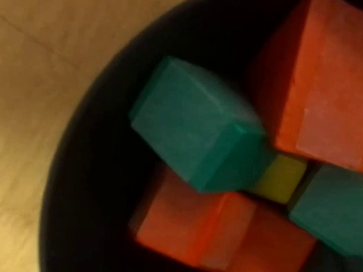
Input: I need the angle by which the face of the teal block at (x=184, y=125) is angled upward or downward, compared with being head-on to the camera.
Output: 4 degrees upward
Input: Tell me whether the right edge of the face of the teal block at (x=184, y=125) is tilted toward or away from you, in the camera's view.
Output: toward me
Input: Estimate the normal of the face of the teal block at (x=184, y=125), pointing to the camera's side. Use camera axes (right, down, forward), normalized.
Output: (-0.54, -0.05, -0.84)
